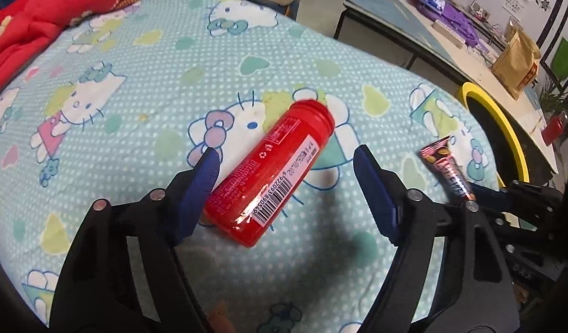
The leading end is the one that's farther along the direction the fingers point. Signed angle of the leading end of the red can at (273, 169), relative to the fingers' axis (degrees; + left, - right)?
-34
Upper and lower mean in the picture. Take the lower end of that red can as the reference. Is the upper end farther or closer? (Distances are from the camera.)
Farther.
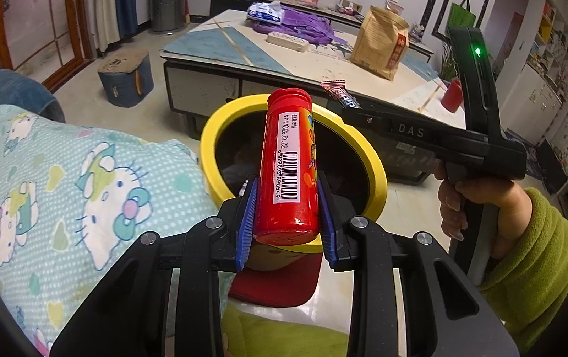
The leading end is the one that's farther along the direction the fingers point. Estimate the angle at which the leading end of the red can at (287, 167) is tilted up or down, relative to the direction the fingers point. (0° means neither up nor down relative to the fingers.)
35° up.
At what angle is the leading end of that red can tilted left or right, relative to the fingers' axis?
4° right.
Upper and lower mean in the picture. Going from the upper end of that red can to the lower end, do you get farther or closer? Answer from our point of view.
Closer.
